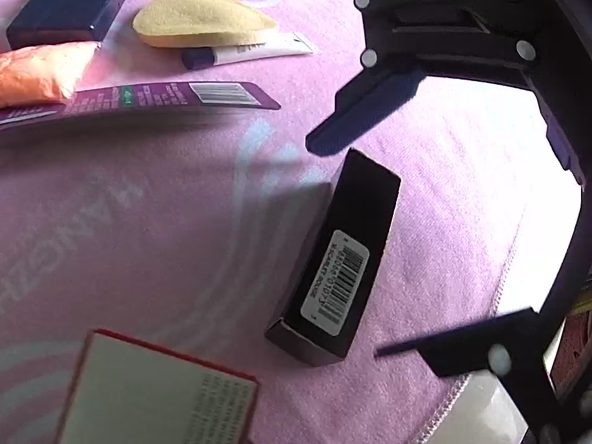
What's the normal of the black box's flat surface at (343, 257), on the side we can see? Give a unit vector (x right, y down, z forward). x=0.30, y=-0.44, z=-0.85
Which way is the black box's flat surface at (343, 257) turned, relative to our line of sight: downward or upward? upward
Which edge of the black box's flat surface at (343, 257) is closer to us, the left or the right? the left edge
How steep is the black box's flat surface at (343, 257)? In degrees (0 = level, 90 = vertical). 1 degree
